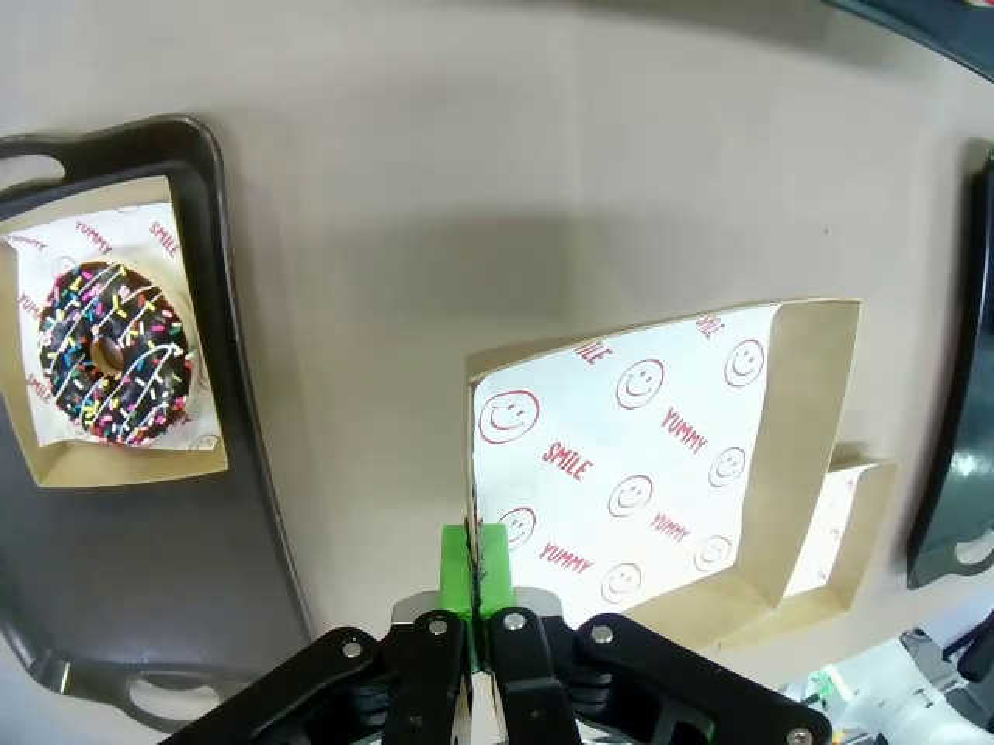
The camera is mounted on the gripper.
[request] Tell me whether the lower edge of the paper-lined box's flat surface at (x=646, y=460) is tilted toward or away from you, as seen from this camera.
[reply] away from me
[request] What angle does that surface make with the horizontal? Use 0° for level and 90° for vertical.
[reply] 14°
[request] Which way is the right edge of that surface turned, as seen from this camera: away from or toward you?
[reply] away from me
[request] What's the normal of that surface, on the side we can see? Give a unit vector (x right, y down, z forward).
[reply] [0.36, 0.37, -0.85]
